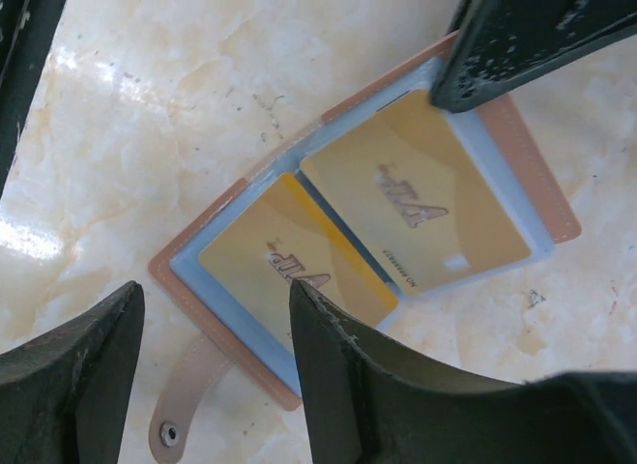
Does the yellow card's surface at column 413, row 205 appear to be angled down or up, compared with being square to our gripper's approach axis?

up

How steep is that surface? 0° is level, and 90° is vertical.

33 degrees

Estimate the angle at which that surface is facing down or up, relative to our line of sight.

24 degrees down

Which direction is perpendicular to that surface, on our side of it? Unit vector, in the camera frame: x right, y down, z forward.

[-0.10, 0.47, -0.88]

